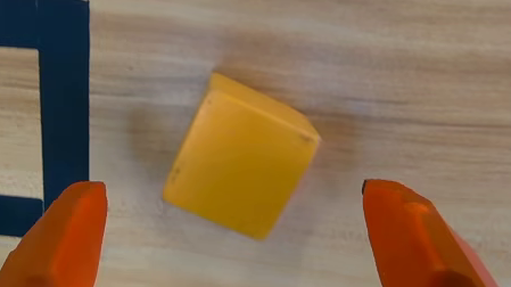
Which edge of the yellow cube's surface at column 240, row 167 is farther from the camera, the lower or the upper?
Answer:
lower
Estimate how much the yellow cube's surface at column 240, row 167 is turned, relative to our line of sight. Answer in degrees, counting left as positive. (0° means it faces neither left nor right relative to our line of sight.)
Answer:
-1
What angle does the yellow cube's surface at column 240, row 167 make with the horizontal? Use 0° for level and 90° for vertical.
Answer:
1 degree
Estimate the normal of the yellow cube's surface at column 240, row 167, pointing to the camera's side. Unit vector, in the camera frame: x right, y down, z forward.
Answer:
[0.05, 0.27, -0.96]
